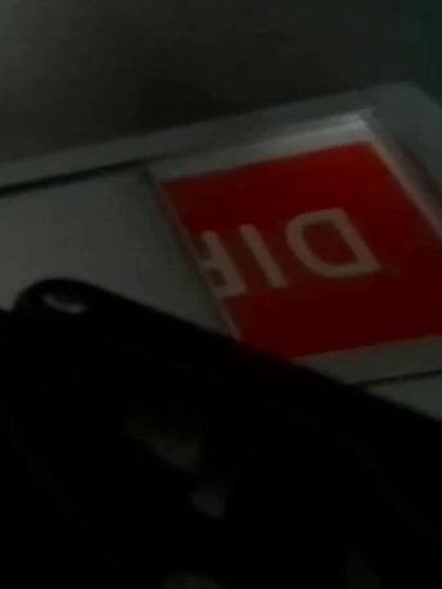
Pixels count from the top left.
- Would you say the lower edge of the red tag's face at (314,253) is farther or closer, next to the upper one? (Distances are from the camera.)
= Closer
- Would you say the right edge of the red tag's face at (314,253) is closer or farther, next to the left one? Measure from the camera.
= Farther
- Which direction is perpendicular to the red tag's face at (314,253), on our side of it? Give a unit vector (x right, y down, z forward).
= x=0.17, y=-0.48, z=-0.86
